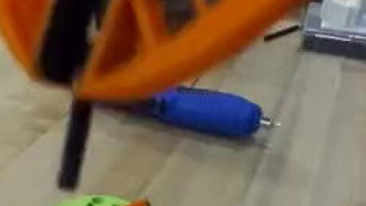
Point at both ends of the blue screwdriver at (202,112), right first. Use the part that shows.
(279,122) and (127,102)

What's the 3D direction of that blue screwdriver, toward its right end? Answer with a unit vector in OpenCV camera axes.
x=0.96, y=0.13, z=-0.25

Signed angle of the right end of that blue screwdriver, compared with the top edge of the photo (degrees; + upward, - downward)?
-7

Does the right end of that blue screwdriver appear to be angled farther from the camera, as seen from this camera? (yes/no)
no

